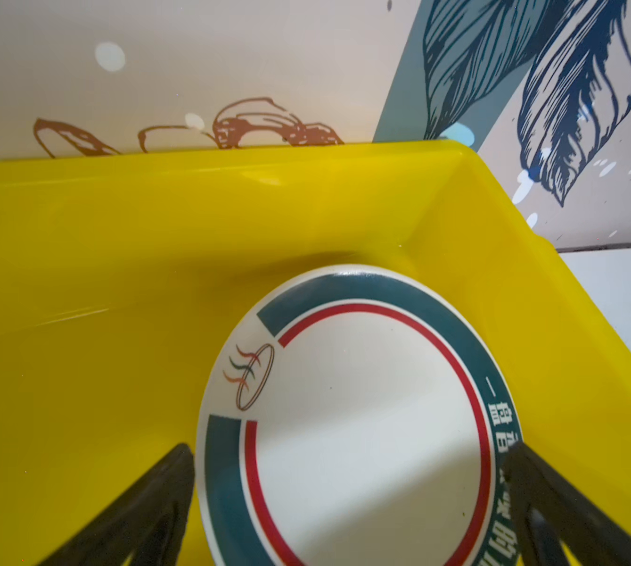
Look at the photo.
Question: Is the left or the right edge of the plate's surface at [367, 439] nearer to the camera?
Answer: The left edge.

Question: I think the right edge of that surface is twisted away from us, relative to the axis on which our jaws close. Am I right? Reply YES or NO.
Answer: YES

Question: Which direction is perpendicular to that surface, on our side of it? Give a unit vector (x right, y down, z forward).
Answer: [0.19, -0.47, -0.86]

